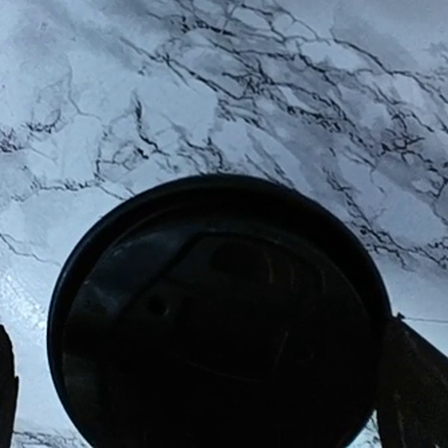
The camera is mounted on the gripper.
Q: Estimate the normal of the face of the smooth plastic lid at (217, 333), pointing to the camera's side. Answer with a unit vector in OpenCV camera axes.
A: [0.07, 0.12, -0.99]
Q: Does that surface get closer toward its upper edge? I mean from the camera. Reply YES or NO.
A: YES
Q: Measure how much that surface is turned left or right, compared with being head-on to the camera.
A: 3° right
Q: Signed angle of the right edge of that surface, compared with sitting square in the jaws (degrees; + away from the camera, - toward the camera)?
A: 0
